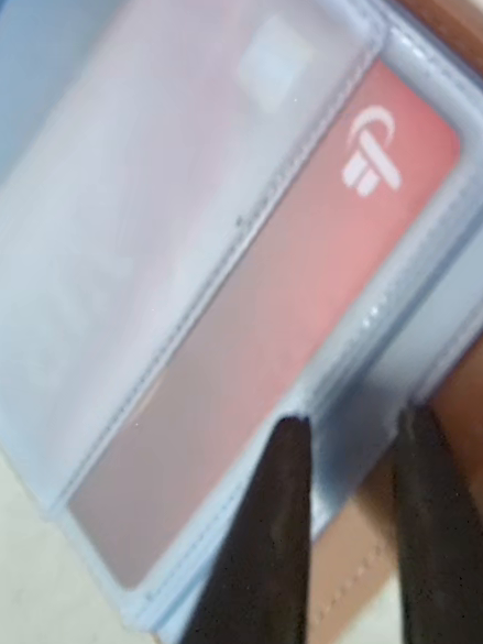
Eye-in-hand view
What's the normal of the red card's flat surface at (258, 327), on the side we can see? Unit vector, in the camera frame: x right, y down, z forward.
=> [-0.47, 0.39, -0.79]
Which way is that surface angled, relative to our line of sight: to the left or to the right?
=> to the left
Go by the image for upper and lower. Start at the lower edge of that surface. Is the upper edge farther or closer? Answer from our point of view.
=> closer
